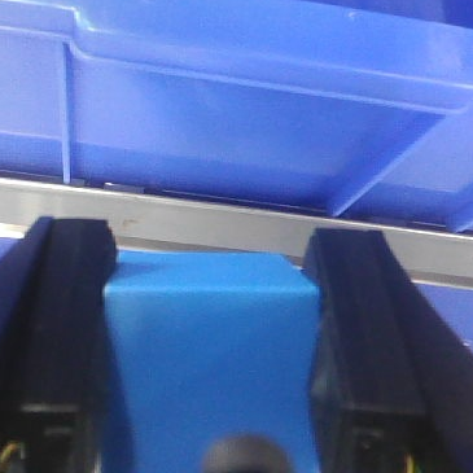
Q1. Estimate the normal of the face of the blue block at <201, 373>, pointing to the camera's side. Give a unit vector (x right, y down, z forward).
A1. x=0.12, y=0.26, z=-0.96

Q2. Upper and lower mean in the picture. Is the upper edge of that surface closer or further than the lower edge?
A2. closer

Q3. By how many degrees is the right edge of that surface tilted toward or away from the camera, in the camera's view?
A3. away from the camera by 4 degrees

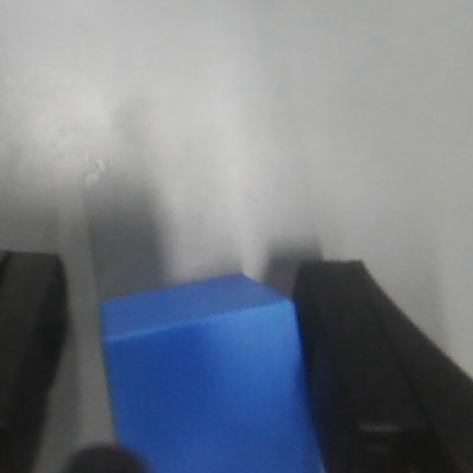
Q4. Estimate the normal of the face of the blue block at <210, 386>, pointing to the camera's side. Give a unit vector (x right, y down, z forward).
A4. x=0.25, y=0.06, z=-0.97

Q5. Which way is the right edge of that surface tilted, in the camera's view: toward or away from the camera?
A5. away from the camera

